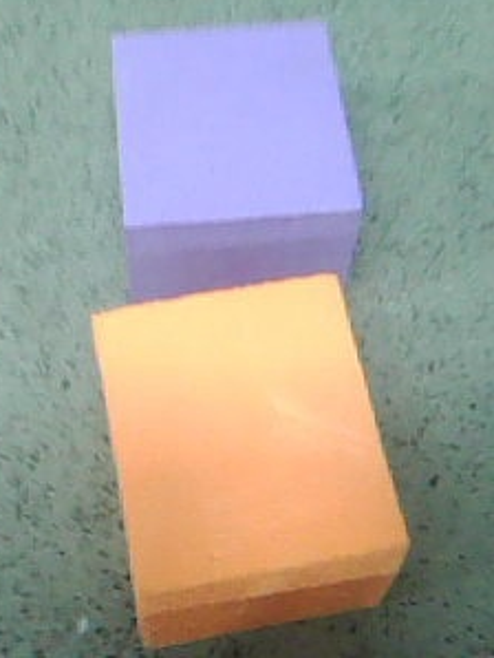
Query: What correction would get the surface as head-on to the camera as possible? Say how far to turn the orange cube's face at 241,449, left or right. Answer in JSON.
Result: {"turn": "left", "degrees": 1}
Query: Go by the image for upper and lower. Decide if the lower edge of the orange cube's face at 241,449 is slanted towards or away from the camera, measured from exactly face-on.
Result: towards
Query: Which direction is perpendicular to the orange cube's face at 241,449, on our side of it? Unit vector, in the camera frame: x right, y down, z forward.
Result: x=0.03, y=-0.40, z=-0.92
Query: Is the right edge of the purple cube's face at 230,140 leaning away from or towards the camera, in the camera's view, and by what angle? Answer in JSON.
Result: {"direction": "away", "degrees": 1}
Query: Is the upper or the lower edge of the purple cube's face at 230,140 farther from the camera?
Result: the upper edge
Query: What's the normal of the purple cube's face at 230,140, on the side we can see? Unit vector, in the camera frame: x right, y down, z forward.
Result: x=0.03, y=-0.38, z=-0.92
